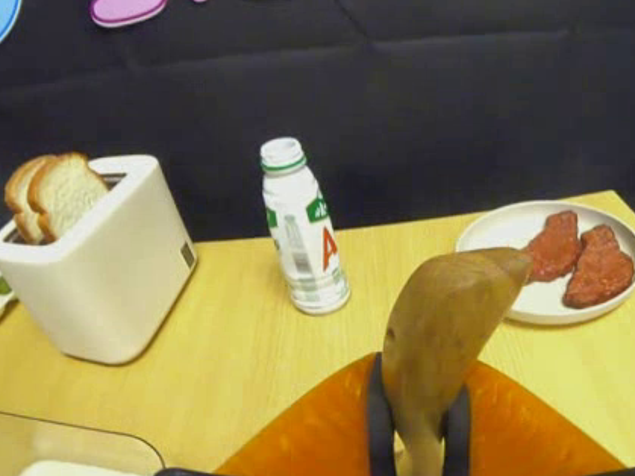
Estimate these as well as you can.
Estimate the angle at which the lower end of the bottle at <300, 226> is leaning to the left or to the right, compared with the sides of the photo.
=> Right by 16 degrees.
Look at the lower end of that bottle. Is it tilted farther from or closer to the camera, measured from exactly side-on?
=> Farther.
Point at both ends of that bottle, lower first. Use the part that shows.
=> <326, 313> and <277, 138>
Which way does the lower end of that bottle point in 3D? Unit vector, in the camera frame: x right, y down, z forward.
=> x=0.20, y=0.87, z=0.44
